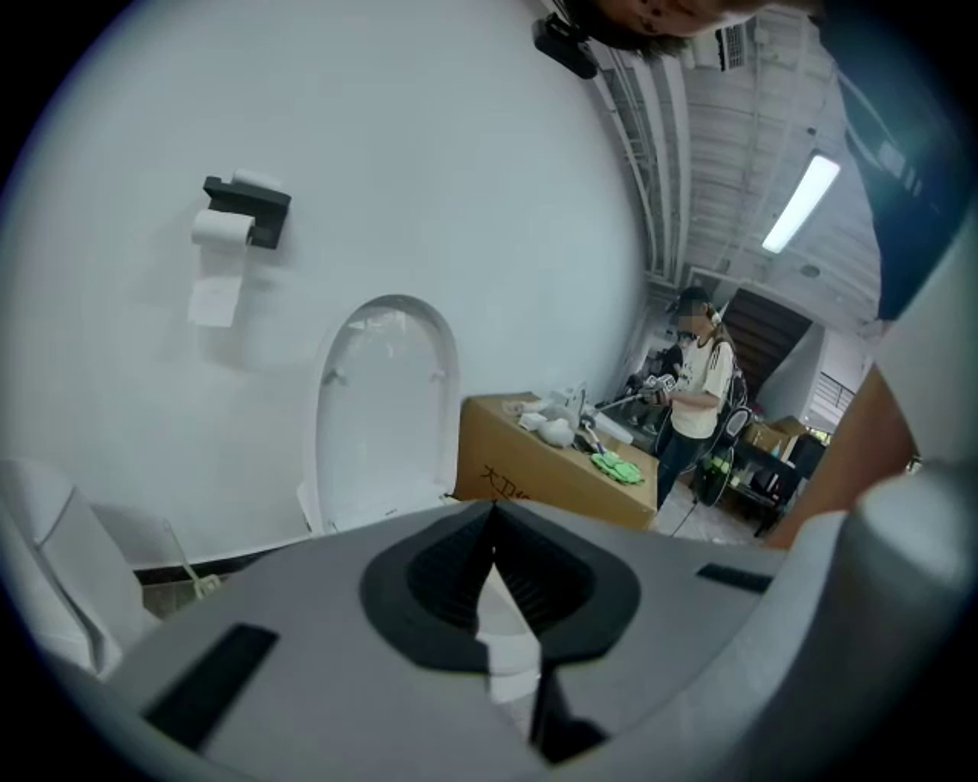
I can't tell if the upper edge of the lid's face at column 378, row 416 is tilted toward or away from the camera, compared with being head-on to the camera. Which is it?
Toward
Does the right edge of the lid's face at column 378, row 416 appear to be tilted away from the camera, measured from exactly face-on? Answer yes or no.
Yes
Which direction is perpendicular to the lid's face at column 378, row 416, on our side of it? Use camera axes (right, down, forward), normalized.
x=0.81, y=0.21, z=-0.55
